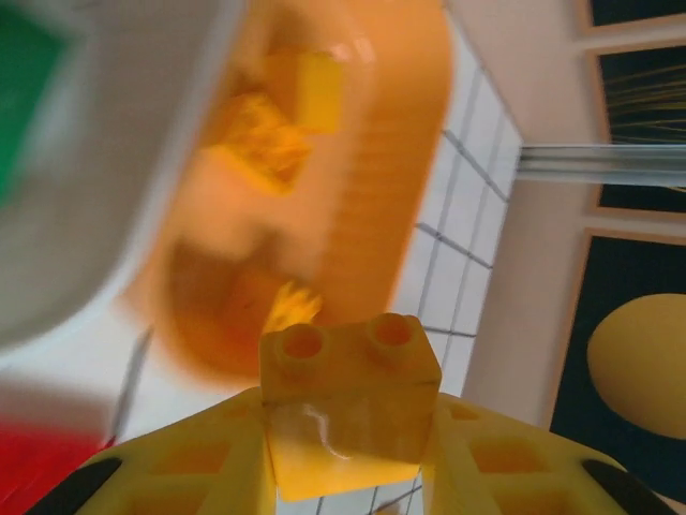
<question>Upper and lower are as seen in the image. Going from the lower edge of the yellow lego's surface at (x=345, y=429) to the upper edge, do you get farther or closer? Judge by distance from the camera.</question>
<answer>closer</answer>
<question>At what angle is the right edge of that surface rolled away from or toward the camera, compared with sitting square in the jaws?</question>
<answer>8° away</answer>
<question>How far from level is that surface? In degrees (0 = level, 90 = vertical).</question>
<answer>45°</answer>
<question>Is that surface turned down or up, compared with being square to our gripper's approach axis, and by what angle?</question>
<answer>3° down</answer>
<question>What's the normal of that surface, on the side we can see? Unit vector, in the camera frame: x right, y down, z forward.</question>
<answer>(0.13, 0.48, -0.87)</answer>
